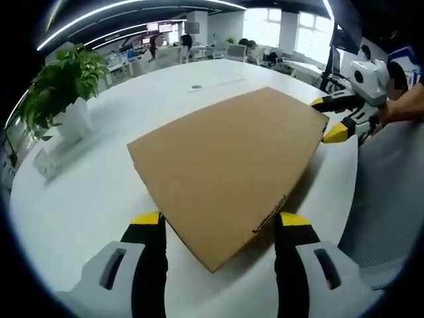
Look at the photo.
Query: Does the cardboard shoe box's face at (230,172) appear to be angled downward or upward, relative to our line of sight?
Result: Up.
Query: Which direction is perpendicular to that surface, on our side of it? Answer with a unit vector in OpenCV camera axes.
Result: (0.01, -0.65, -0.76)
